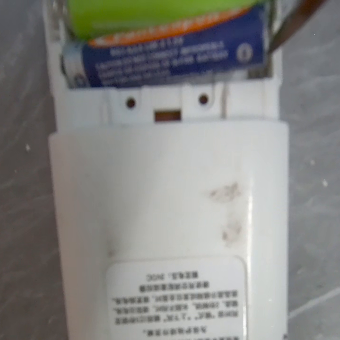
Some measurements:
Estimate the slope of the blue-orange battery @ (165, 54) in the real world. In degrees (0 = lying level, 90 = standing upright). 8°
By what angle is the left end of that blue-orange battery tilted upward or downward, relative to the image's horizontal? 11° downward
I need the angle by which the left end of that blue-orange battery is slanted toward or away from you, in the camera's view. 5° away from me
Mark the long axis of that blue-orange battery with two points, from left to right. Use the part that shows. (65, 73) and (267, 34)
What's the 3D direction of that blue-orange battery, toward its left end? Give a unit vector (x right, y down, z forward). x=-0.98, y=0.14, z=0.12
